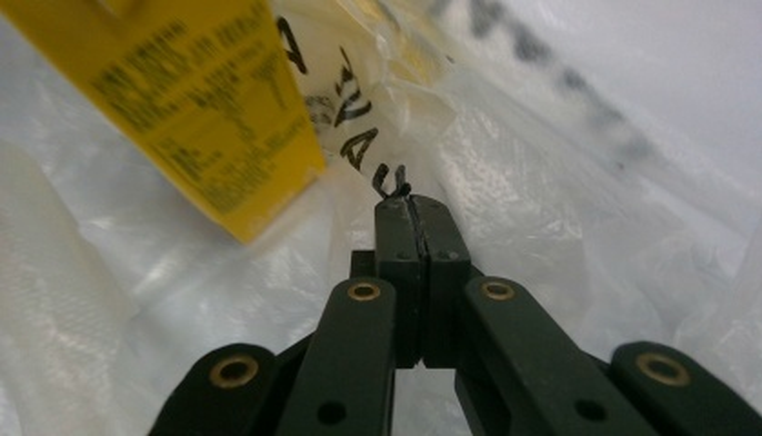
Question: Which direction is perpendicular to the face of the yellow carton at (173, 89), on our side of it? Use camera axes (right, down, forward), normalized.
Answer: (0.72, 0.59, -0.36)

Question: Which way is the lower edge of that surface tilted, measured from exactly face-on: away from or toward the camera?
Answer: away

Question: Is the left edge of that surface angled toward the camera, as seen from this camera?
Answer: yep

